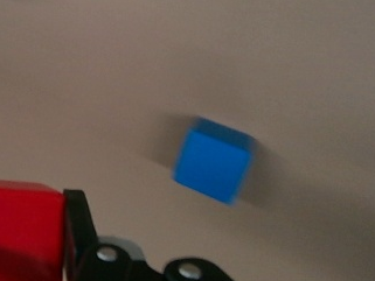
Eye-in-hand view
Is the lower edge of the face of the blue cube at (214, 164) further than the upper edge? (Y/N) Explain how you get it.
Normal (right, down, forward): (-0.18, 0.28, -0.94)
Result: Y

